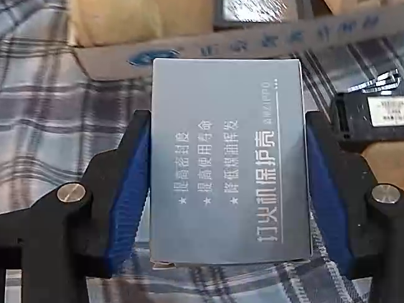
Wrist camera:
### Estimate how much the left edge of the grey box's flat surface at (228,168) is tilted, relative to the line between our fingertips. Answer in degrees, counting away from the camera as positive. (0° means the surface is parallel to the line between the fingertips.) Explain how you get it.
Normal (right, down, forward): (-0.01, -0.22, -0.98)
Line between the fingertips: (1.00, 0.01, -0.05)
Result: -2

